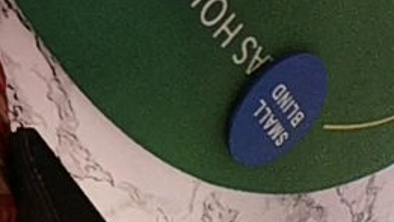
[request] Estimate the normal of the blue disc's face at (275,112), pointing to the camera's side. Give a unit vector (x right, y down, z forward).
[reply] [0.50, 0.52, -0.69]
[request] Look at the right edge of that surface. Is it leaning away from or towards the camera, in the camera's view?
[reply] away from the camera
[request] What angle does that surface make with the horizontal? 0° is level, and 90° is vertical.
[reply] 2°
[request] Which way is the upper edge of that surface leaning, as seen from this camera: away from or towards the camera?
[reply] towards the camera
